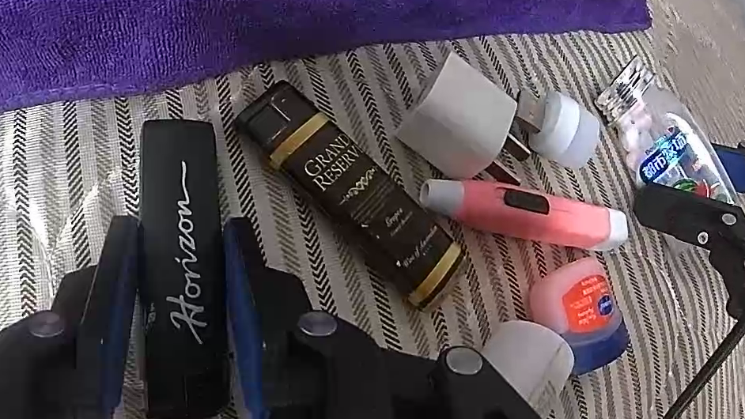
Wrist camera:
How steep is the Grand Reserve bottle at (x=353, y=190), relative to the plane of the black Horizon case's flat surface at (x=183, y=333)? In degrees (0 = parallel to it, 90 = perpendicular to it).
3°
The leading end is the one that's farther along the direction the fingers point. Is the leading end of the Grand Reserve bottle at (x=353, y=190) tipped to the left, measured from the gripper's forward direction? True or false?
true
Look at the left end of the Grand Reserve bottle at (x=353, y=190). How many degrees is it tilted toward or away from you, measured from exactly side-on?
0°
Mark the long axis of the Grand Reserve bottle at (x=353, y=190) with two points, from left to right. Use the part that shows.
(x=255, y=96) and (x=447, y=285)
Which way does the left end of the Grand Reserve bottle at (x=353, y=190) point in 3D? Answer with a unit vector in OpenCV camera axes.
x=-0.72, y=-0.69, z=-0.06
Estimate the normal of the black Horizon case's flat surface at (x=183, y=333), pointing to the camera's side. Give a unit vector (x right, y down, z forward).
x=0.40, y=-0.26, z=-0.88
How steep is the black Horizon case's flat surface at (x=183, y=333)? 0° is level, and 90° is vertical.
2°
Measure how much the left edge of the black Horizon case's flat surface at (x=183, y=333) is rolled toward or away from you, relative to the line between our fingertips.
1° toward me
